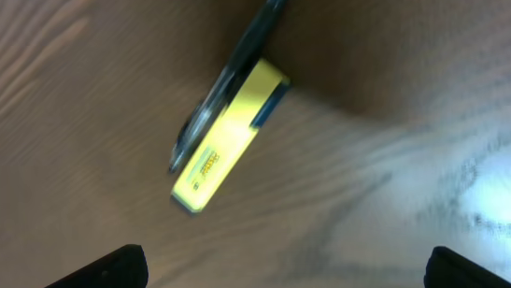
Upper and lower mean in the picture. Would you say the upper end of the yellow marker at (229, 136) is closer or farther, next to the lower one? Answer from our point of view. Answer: closer
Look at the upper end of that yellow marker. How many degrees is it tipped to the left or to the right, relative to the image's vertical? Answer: 35° to the right
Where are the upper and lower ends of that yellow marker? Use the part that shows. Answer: (277, 69) and (181, 205)
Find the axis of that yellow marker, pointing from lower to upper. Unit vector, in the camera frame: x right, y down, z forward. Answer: (0.54, -0.69, -0.48)
